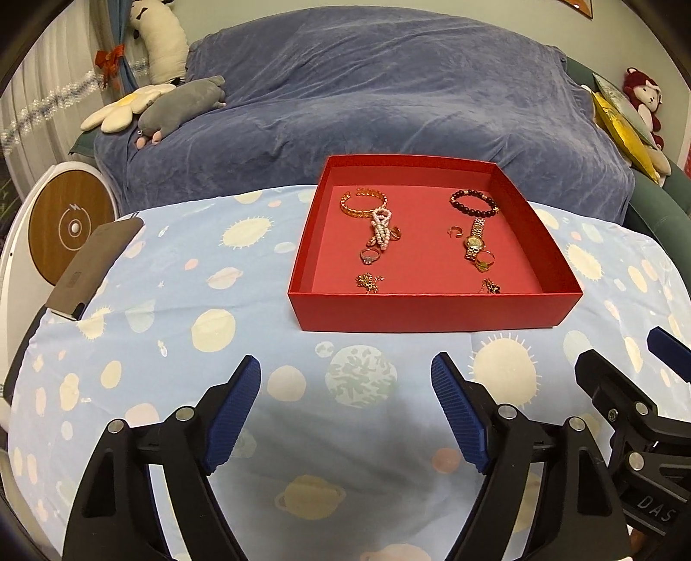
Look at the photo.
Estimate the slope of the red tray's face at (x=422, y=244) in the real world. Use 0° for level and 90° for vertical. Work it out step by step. Normal (right, down, forward): (-0.08, -0.64, -0.76)
Up: (-0.05, -0.65, -0.76)
Result: 2 degrees.
